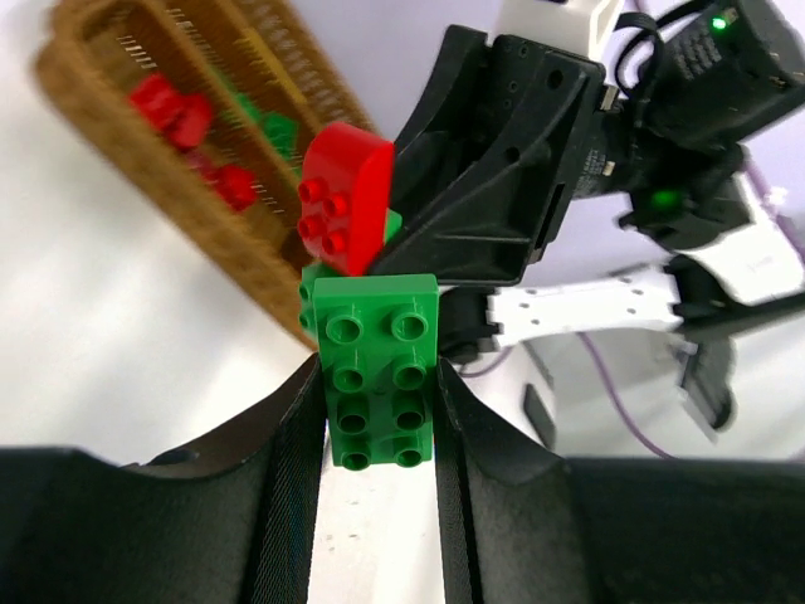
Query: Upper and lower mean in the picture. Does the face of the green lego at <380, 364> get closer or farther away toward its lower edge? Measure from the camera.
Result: Farther away.
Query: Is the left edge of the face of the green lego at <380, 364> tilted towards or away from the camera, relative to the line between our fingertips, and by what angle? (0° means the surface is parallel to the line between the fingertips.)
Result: Towards by 5°.
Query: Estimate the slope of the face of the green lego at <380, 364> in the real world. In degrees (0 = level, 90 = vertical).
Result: 65°.
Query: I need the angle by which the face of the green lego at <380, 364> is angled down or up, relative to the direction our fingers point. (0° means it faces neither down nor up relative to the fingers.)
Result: Up by 21°.
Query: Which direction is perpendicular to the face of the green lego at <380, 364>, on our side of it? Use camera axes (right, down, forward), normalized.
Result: [0.08, 0.48, -0.87]
